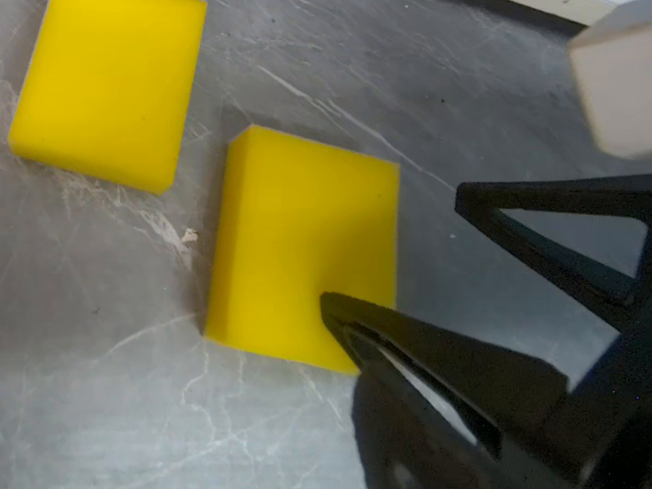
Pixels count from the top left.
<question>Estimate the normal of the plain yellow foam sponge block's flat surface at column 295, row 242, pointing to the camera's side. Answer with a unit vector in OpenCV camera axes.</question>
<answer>x=0.50, y=-0.10, z=-0.86</answer>
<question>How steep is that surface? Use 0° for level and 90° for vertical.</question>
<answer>0 degrees</answer>
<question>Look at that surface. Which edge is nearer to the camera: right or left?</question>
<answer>Left</answer>
